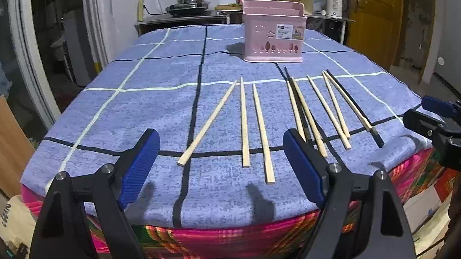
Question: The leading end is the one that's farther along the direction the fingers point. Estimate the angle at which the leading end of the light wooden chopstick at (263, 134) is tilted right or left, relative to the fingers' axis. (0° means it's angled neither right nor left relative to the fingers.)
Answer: Right by 3°

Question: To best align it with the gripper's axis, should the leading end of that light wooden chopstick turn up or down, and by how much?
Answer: Turn it down by 12°

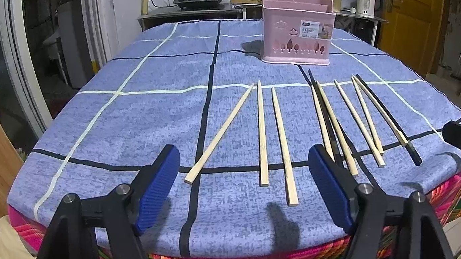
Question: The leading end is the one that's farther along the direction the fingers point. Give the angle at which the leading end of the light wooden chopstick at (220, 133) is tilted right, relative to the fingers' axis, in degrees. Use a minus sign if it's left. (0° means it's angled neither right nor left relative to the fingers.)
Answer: 20

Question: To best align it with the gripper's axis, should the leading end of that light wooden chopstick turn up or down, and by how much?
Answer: Turn it down by 15°

